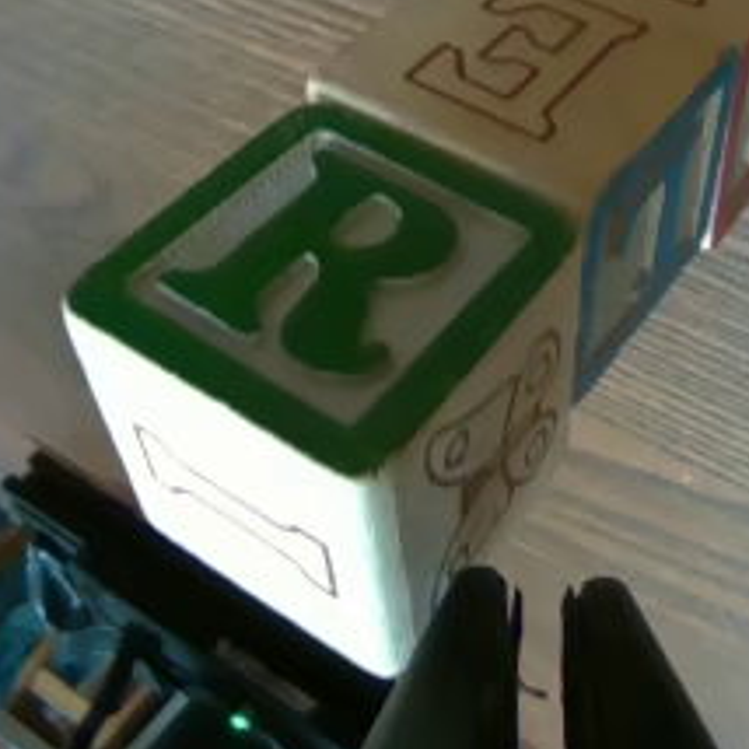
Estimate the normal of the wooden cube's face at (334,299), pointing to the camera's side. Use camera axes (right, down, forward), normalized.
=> [-0.09, -0.55, -0.83]
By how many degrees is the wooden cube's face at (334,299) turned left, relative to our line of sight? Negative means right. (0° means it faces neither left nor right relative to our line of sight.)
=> 8
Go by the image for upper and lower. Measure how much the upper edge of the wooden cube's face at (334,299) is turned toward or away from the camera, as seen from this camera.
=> 38 degrees away
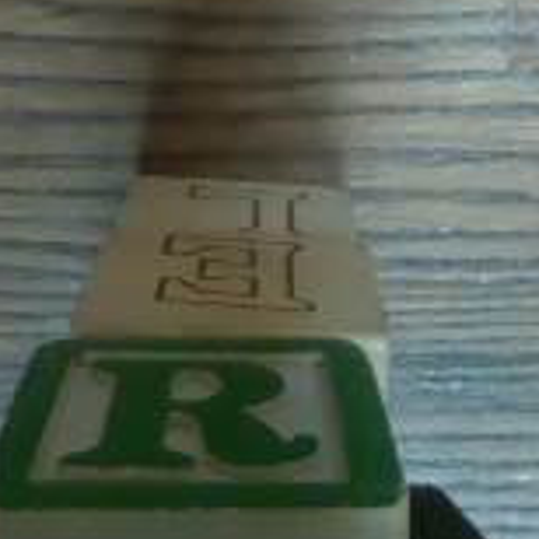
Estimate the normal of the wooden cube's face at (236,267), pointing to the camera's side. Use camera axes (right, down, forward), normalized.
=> [0.04, -0.95, -0.31]
